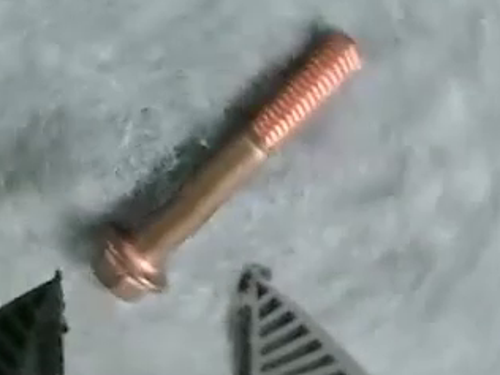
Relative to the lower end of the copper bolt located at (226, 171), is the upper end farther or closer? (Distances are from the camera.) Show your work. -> Ends: upper (354, 42); lower (109, 289)
Axis, lower to upper (right, down, forward): [0.69, -0.69, -0.22]
Result: closer
